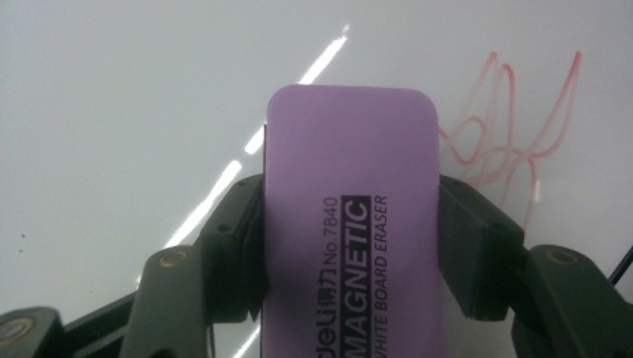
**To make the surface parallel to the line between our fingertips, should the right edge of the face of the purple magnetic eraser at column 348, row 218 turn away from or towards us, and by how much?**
turn it towards us by 1 degree

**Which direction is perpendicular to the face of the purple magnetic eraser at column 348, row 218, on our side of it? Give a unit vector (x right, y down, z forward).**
x=0.02, y=-0.09, z=-1.00

